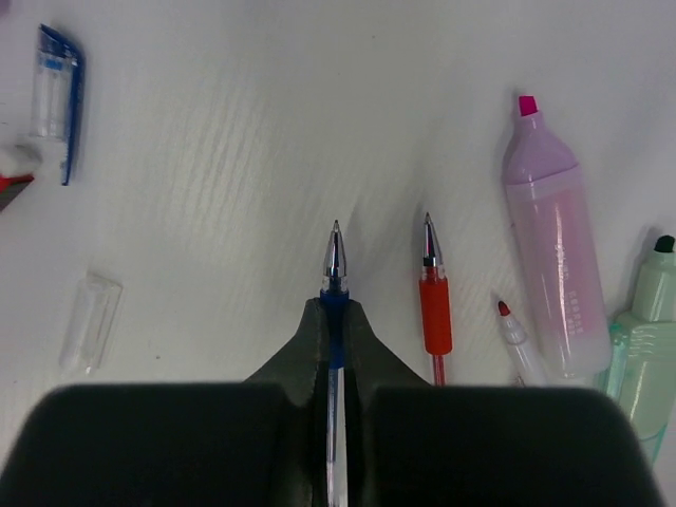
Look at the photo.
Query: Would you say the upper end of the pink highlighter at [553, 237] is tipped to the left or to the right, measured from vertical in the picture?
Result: left
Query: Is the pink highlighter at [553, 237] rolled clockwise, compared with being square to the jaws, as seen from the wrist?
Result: no
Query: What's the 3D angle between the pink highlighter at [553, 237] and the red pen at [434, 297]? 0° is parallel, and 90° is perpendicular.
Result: 11°
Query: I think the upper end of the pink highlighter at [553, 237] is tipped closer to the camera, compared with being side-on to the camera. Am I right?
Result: yes
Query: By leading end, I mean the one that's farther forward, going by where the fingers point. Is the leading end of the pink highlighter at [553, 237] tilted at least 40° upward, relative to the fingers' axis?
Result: yes
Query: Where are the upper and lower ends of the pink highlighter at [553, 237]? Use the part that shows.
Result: [524, 94] and [582, 385]
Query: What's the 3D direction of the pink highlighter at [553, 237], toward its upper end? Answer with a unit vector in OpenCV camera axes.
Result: [-0.32, -0.92, -0.24]
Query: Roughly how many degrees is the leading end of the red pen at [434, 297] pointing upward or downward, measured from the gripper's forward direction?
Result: 55° up
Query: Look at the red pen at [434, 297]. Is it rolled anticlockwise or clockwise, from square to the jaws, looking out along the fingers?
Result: anticlockwise
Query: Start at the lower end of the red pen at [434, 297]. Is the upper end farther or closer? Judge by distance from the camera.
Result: closer
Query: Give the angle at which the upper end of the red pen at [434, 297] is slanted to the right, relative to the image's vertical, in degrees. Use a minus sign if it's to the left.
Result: -4
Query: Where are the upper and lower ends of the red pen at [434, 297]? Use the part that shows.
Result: [428, 212] and [440, 385]
